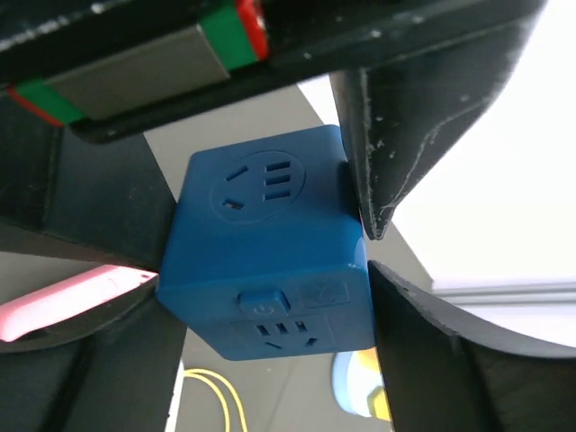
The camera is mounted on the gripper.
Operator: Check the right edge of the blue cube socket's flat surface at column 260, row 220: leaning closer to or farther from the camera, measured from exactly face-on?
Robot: Closer.
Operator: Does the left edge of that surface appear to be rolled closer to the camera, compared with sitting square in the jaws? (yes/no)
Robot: No.
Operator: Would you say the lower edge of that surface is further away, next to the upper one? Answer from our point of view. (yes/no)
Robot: No.
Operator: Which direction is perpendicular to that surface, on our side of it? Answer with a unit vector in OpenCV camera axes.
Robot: x=-0.25, y=-0.63, z=-0.74
